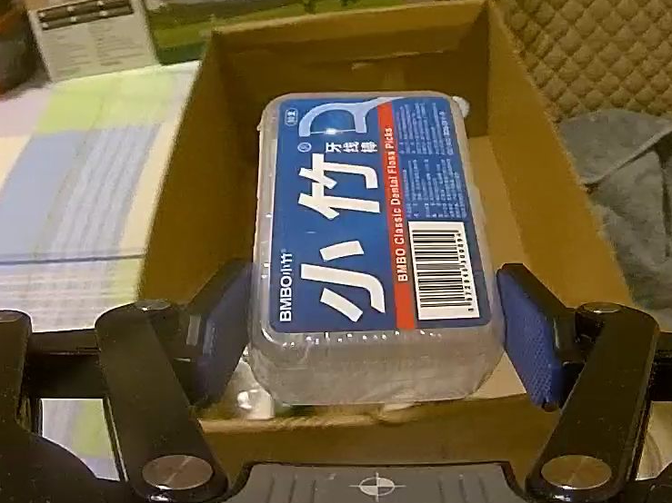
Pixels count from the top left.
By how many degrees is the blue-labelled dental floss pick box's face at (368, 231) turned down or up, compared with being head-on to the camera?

Up by 36°

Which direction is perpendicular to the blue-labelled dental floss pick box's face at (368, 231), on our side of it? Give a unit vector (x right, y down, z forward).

(-0.03, -0.57, -0.82)

